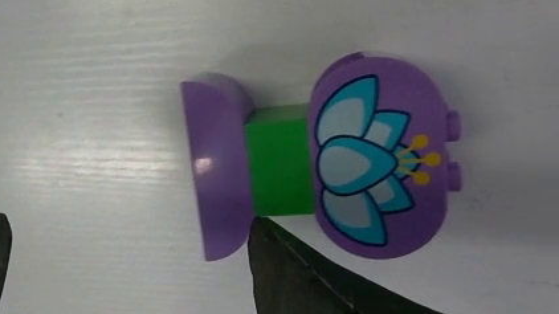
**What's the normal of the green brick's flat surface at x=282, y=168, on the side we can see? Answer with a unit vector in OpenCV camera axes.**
[-0.12, 0.21, -0.97]

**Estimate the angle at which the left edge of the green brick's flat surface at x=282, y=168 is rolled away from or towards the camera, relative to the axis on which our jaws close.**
away by 20 degrees

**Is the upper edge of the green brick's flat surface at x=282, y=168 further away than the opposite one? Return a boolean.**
false

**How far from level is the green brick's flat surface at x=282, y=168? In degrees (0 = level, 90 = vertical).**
3 degrees

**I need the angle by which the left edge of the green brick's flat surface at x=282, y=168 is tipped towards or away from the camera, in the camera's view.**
away by 7 degrees

